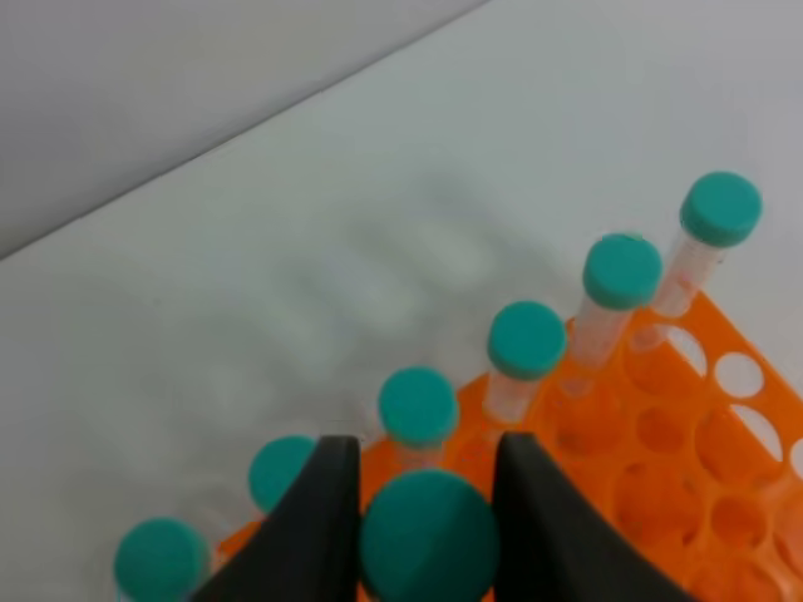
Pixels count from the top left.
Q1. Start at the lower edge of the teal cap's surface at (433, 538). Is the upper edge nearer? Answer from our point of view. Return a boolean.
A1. False

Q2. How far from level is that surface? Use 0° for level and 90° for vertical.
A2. 1 degree

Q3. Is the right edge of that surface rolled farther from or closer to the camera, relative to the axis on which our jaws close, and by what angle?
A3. 0 degrees

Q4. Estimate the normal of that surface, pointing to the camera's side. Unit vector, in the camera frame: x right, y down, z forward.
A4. x=-0.02, y=-0.46, z=-0.89

